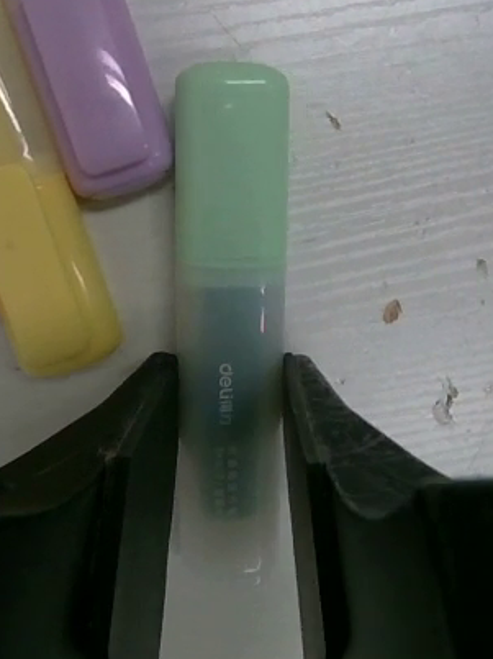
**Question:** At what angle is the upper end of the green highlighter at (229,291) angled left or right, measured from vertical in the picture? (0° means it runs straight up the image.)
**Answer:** 0 degrees.

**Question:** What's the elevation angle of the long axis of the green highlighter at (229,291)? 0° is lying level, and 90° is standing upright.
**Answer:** 0 degrees.

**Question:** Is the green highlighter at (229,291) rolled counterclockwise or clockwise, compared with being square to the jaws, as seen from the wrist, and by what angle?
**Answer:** Clockwise by 1 degree.

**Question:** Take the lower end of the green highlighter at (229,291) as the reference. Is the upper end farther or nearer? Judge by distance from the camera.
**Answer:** Nearer.

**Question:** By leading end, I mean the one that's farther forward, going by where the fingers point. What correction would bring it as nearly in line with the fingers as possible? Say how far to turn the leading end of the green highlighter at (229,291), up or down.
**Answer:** Turn it down by 48 degrees.

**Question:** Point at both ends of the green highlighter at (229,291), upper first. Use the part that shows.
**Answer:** (229,63) and (229,518)

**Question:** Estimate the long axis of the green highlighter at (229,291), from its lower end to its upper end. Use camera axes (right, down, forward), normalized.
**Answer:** x=0.00, y=-0.98, z=-0.21

